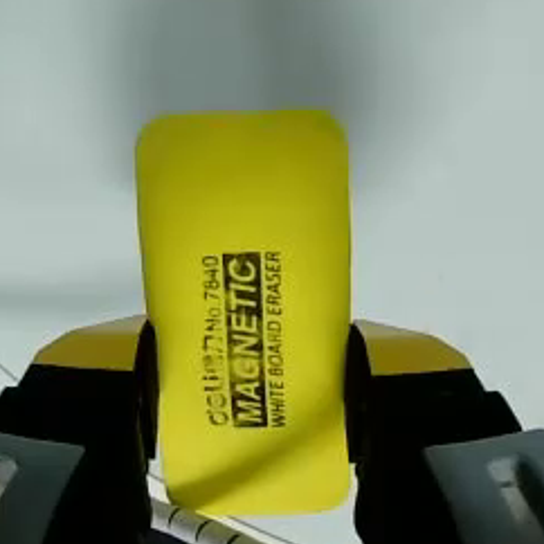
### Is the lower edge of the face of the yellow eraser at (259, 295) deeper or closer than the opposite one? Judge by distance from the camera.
deeper

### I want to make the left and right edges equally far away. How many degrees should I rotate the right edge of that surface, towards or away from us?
turn it 3 deg towards us

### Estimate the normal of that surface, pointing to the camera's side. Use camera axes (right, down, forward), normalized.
(0.08, 0.16, -0.98)

